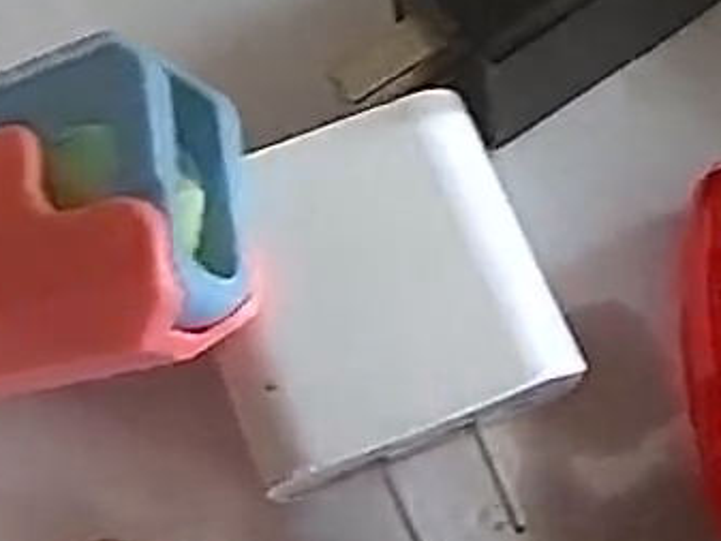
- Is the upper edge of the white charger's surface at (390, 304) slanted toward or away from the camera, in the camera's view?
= away from the camera
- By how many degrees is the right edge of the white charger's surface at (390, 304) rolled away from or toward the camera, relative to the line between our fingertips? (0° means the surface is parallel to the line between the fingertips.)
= 3 deg toward the camera
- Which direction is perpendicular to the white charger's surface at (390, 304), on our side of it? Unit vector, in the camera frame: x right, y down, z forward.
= x=-0.01, y=-0.23, z=-0.97
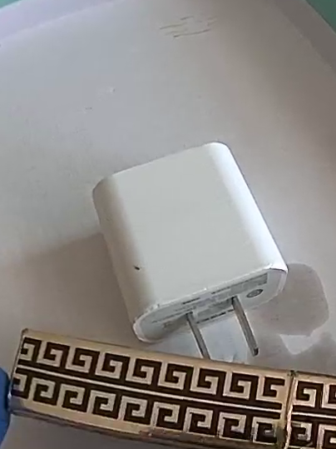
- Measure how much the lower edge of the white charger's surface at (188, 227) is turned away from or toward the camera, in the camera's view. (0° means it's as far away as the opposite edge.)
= 28 deg toward the camera
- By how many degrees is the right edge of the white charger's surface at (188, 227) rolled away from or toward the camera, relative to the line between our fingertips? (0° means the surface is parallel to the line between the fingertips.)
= 3 deg toward the camera
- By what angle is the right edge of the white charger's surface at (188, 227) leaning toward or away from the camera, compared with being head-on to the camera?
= 2 deg toward the camera
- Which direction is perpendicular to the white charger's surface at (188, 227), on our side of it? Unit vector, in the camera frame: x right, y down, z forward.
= x=-0.07, y=-0.48, z=-0.87
